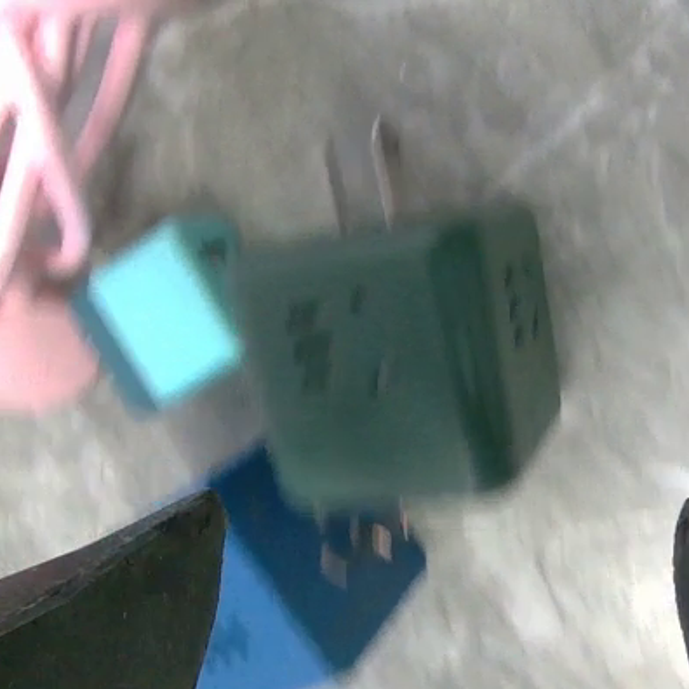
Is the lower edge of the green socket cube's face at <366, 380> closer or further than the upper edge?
further

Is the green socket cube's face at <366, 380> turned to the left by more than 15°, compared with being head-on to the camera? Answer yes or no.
yes

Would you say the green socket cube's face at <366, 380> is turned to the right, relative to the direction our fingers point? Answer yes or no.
no

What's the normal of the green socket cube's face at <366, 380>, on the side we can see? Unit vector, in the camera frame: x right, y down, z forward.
x=-0.44, y=0.22, z=-0.87

